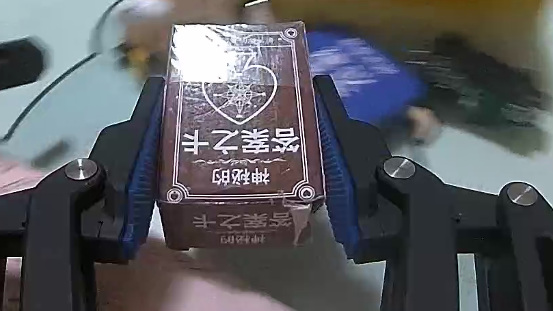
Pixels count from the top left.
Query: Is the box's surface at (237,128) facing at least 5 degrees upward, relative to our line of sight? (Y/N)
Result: Y
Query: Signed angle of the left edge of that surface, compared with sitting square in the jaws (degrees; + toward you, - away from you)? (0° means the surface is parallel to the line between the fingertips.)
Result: -2
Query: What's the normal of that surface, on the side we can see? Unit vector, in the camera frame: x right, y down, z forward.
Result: x=0.06, y=-0.40, z=-0.91
